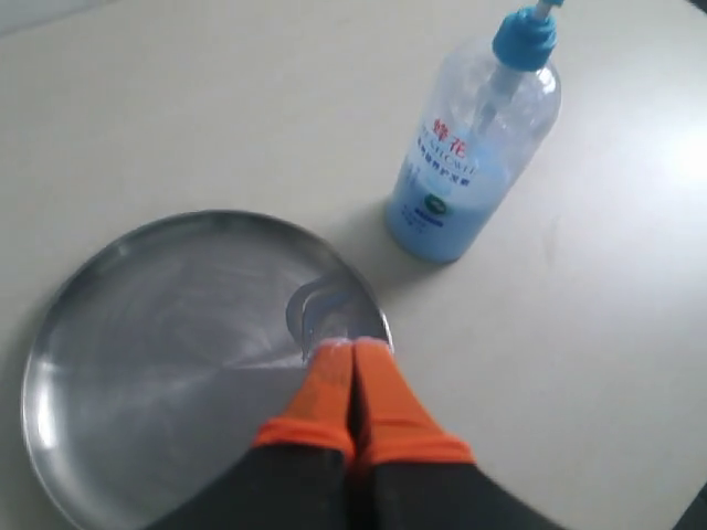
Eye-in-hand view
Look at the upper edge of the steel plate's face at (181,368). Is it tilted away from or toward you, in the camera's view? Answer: away
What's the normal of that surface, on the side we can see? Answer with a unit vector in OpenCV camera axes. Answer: [0.20, -0.44, -0.88]
